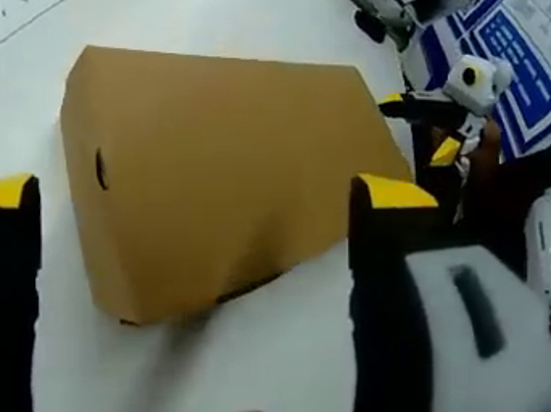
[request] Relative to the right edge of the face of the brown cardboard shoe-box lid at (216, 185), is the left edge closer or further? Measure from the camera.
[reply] closer
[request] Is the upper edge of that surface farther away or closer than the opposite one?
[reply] farther away
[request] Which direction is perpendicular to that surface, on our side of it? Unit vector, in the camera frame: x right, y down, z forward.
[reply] (0.65, -0.24, -0.73)
